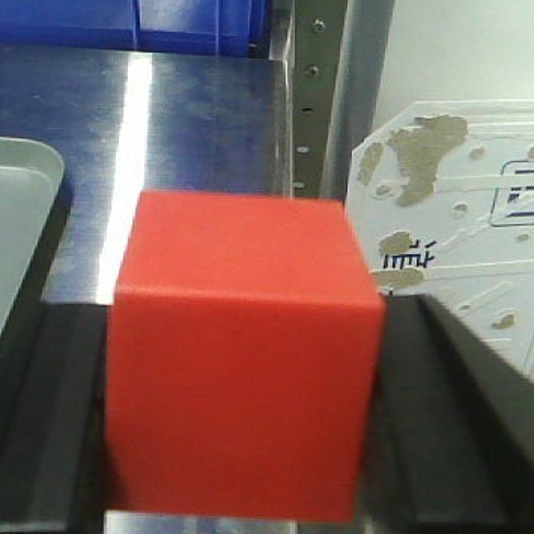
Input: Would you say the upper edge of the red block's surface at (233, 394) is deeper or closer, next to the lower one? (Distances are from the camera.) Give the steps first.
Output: Normal (right, down, forward): x=0.10, y=0.47, z=-0.88
Result: Closer
